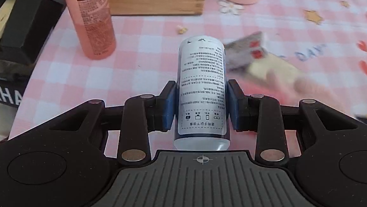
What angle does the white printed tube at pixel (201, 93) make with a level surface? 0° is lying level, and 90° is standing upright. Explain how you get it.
Ends: upper (200, 35); lower (202, 150)
Axis, lower to upper (right, down, forward): x=0.02, y=-0.92, z=0.39
Up: x=0.06, y=-0.44, z=-0.90
Result: 3°
